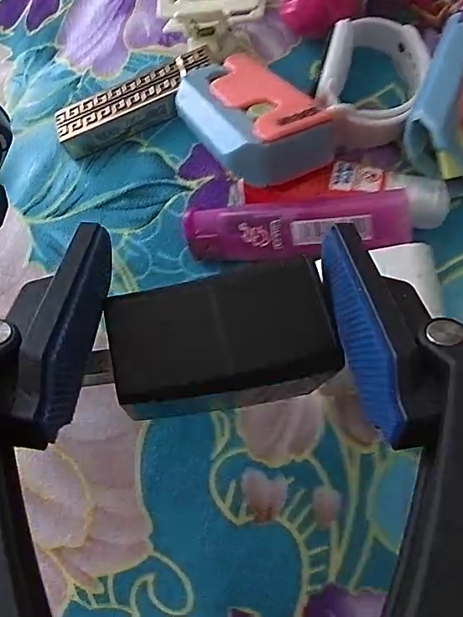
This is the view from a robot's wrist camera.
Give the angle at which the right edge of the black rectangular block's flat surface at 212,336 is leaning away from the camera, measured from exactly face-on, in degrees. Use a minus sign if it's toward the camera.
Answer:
-9
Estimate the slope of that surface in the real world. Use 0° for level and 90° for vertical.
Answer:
7 degrees
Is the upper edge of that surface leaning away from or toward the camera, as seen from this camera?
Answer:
away
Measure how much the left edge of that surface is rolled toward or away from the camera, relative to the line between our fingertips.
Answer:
9 degrees away
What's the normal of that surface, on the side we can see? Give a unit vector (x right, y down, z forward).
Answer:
x=-0.12, y=-0.31, z=-0.94
